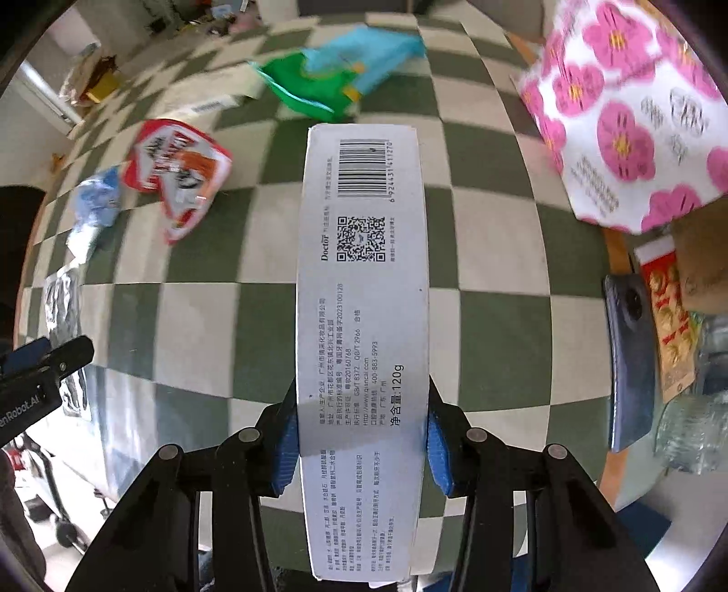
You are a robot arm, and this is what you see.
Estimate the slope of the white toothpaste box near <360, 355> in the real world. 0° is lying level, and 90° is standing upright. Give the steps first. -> Ends: lower <357, 584>; upper <363, 123>
Axis, upper to lower (right, down, forward): (-0.01, 0.99, -0.14)
Up: (-0.03, -0.21, -0.98)
Result: 4°
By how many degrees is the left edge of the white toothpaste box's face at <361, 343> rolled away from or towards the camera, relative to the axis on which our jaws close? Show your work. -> Normal (right, down, forward): (0.02, -0.13, -0.99)
Line between the fingertips: (1.00, 0.00, 0.01)
Result: 1° towards
